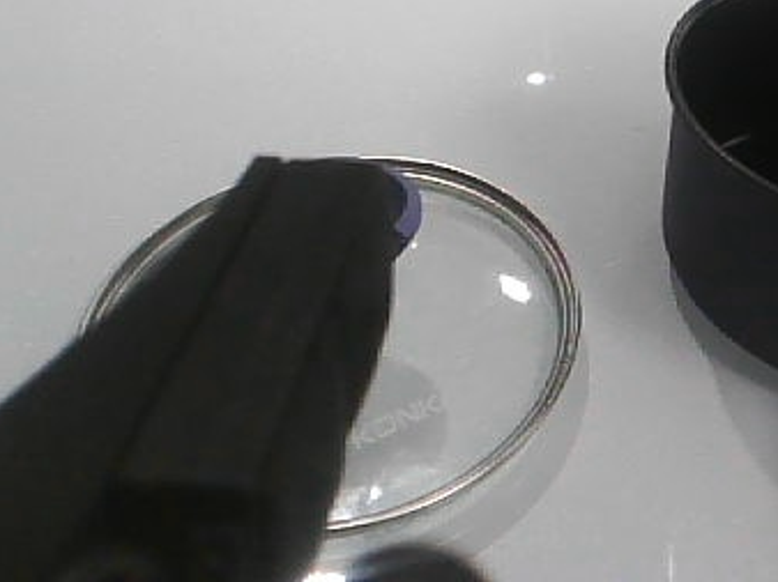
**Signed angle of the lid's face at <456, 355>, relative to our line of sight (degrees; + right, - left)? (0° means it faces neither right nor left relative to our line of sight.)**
-3

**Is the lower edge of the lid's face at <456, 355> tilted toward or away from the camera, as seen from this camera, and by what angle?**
toward the camera by 41 degrees

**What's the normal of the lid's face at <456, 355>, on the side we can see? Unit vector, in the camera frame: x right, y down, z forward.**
[-0.07, -0.69, -0.72]

